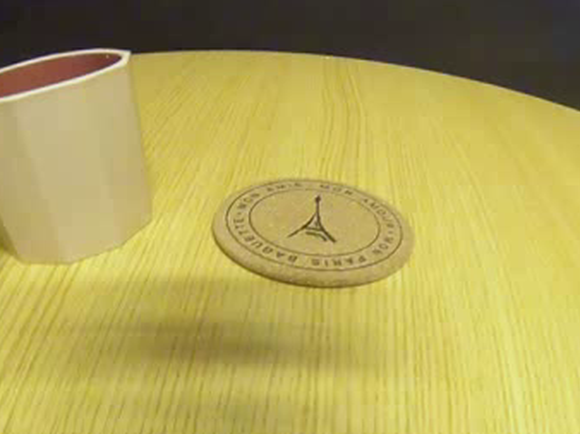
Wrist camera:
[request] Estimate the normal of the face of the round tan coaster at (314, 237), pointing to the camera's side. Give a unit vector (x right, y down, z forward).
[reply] x=0.04, y=-0.81, z=-0.58
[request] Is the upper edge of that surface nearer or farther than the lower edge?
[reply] farther
